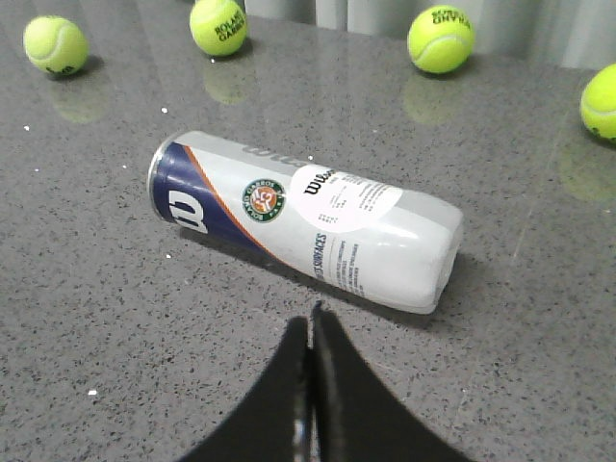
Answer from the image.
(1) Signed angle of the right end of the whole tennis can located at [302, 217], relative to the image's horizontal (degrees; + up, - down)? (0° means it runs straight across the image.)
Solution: -19
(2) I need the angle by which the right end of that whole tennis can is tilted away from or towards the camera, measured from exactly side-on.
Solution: Towards by 24 degrees
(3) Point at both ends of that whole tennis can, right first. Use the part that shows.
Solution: [451, 269] and [151, 164]
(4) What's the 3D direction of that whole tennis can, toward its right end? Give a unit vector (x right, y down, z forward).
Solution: [0.88, 0.32, -0.35]
